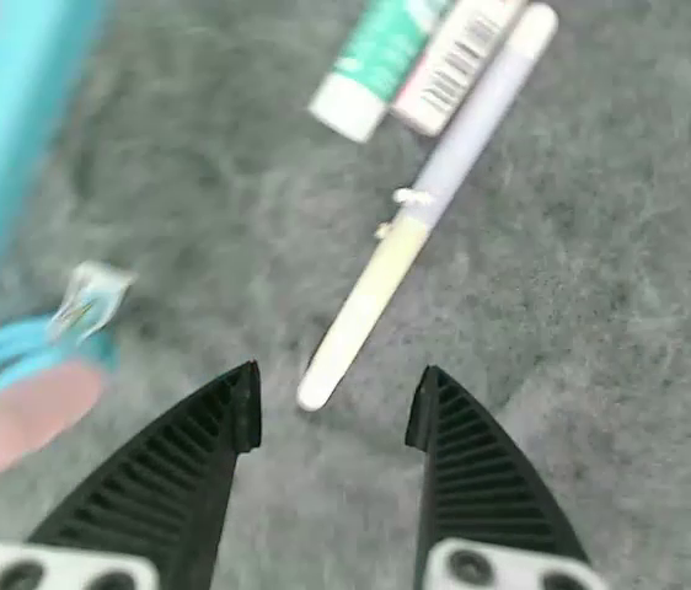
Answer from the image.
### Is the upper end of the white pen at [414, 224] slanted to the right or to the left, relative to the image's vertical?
Right.

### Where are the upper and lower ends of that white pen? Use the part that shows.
[547, 5] and [302, 408]

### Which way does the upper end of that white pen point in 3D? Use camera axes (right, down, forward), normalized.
[0.51, -0.85, -0.10]

